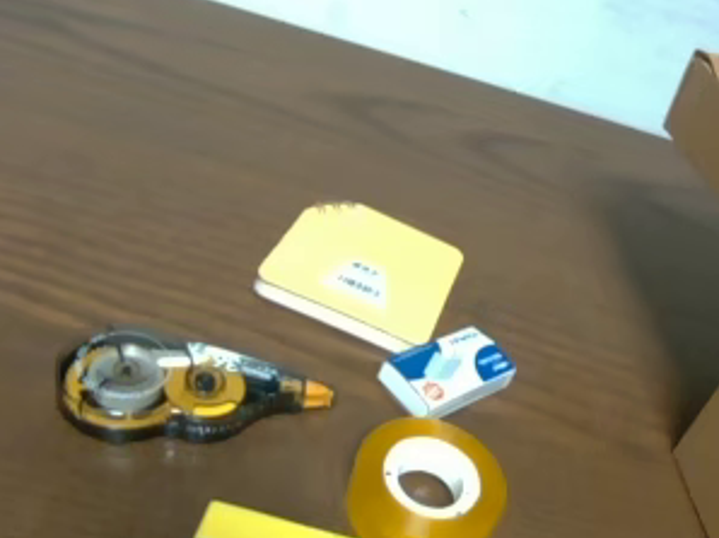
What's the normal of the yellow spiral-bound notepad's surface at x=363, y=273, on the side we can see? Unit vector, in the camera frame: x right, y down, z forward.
x=0.25, y=-0.75, z=-0.62

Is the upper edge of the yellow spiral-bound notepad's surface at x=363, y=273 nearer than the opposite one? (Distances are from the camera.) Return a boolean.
False

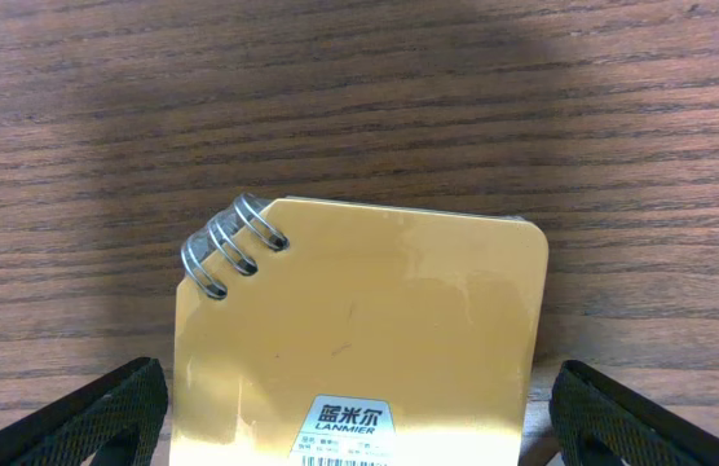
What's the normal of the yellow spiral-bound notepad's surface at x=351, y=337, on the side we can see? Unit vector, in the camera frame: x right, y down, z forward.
x=0.01, y=0.10, z=-0.99

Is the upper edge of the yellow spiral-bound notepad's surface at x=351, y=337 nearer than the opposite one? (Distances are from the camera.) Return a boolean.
True

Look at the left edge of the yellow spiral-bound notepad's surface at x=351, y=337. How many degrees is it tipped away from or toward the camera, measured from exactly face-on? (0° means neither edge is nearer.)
0 degrees.

